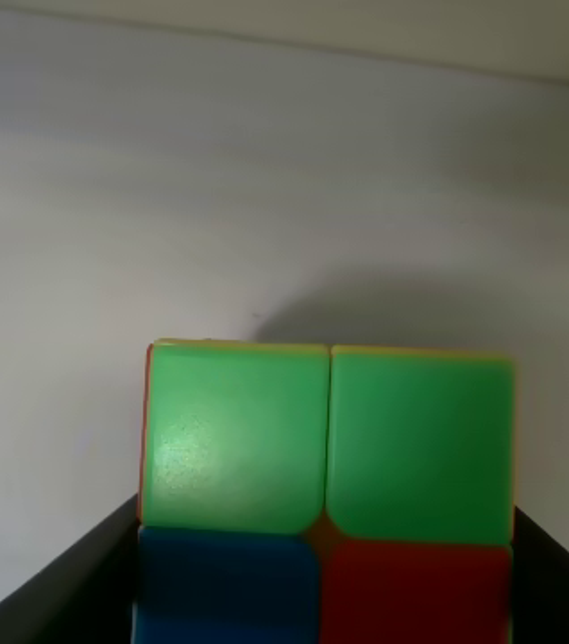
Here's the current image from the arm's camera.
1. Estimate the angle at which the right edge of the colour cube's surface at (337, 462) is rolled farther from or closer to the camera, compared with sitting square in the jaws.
2 deg closer
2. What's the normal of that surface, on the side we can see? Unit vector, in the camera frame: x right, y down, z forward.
[-0.10, -0.13, -0.99]
